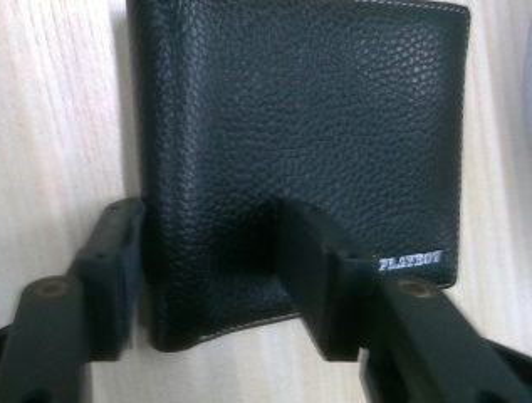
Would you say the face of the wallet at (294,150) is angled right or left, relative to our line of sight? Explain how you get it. Normal (right, down, forward): (0.48, 0.06, -0.88)
Result: Right
